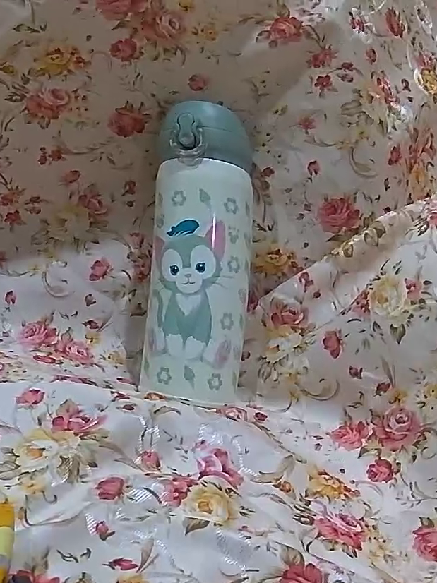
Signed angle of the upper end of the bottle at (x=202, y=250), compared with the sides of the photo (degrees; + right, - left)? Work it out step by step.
Ends: upper (x=206, y=102); lower (x=184, y=399)
Result: 4

